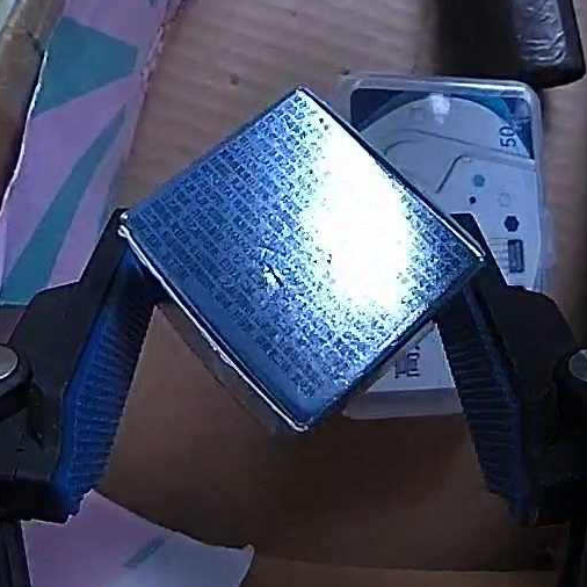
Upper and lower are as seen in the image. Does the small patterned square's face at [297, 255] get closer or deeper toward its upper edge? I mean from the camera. Deeper
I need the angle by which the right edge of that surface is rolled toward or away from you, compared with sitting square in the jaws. Toward me by 1°
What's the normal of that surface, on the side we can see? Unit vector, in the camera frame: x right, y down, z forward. (-0.01, -0.21, -0.98)
